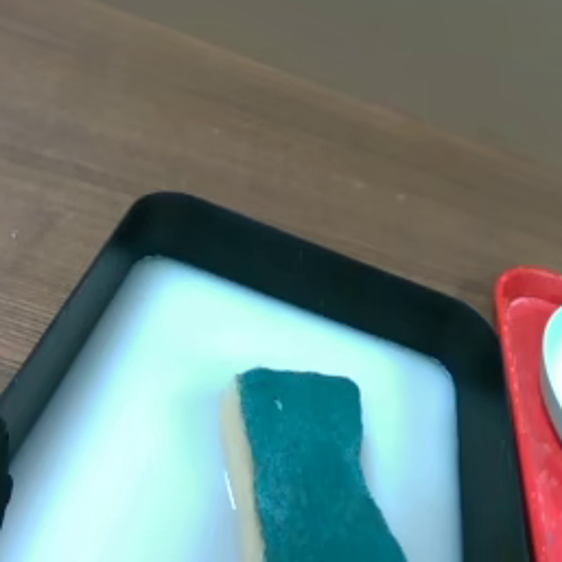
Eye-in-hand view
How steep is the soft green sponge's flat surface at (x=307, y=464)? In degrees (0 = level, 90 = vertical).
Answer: 1°
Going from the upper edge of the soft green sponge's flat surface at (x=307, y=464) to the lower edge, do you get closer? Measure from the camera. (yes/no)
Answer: Yes
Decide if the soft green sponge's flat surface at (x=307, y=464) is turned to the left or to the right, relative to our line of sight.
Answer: Right
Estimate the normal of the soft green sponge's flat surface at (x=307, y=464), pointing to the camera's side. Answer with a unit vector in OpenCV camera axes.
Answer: [0.34, -0.72, -0.61]
